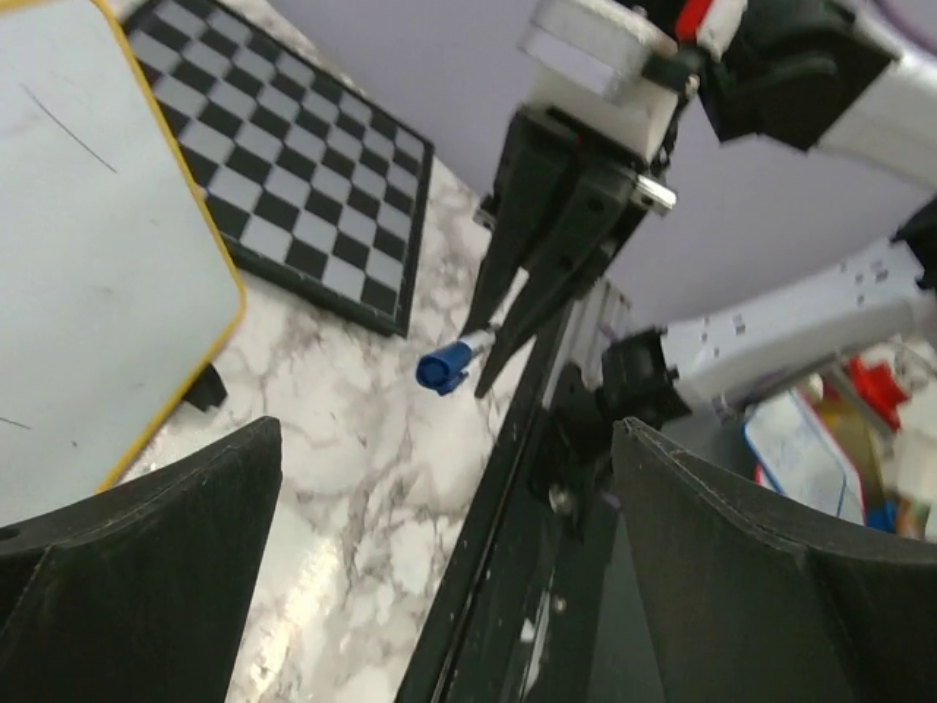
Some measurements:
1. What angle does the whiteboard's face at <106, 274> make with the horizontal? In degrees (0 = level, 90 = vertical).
44°
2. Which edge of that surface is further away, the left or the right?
The right edge
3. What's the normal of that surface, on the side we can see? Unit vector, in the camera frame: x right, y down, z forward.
[0.97, 0.03, -0.25]
